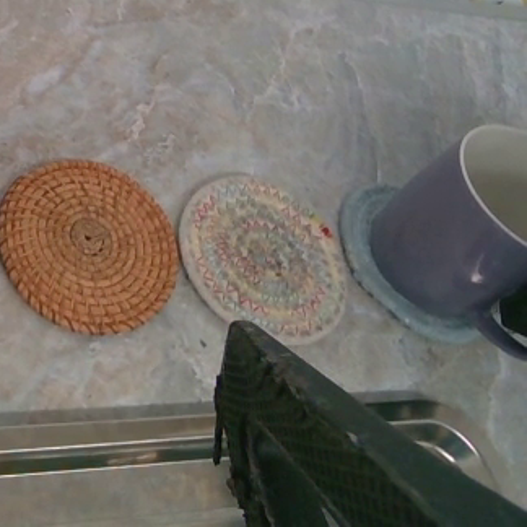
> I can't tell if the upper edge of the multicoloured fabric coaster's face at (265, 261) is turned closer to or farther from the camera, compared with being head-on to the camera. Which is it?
farther from the camera
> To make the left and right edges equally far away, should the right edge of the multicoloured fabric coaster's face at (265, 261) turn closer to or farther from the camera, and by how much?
turn it 33° closer to the camera
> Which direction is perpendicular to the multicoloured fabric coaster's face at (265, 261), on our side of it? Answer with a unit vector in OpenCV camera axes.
x=0.50, y=-0.41, z=-0.76
